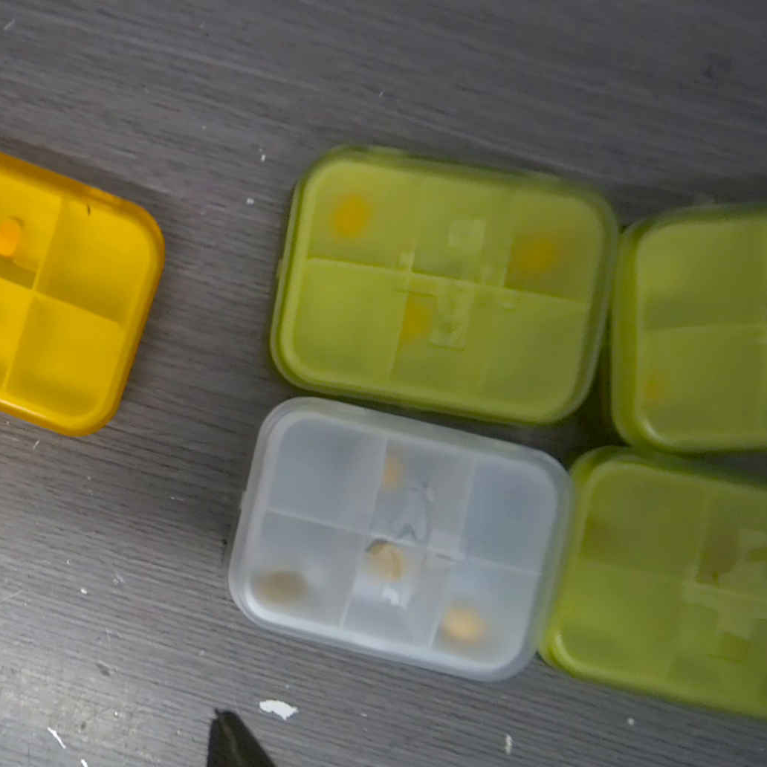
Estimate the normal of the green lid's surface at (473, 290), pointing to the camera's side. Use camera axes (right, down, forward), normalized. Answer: [0.41, -0.09, -0.91]
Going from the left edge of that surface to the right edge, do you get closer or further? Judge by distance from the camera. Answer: further
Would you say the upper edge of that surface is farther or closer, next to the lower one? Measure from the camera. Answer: farther
